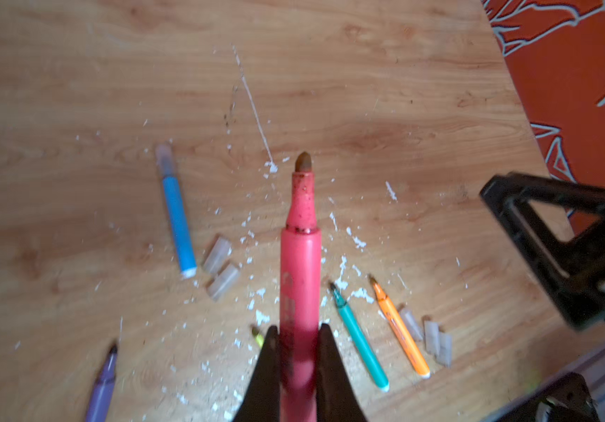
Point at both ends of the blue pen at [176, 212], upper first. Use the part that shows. [162, 144] and [190, 277]
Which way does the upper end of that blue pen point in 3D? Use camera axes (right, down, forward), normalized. [-0.32, -0.94, 0.15]
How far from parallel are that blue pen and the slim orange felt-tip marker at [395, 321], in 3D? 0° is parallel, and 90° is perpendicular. 12°
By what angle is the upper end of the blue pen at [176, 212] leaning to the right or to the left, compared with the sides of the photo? 12° to the left
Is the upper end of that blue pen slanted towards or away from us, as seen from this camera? away from us
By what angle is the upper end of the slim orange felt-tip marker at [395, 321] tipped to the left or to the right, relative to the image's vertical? 29° to the left
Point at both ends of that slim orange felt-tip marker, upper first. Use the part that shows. [370, 275] and [427, 378]
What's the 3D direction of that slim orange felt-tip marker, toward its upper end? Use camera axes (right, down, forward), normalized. [-0.49, -0.87, 0.06]
